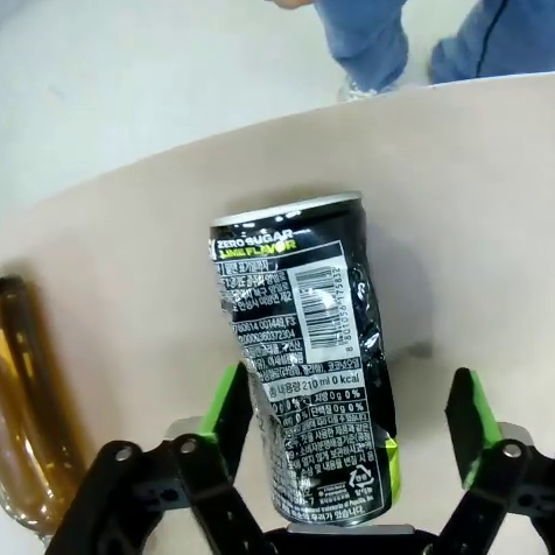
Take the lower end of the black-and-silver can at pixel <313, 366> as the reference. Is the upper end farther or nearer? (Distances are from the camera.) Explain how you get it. Ends: upper <279, 205>; lower <349, 526>
Axis, lower to upper (right, down, forward): x=-0.21, y=-0.97, z=-0.11
Result: Nearer
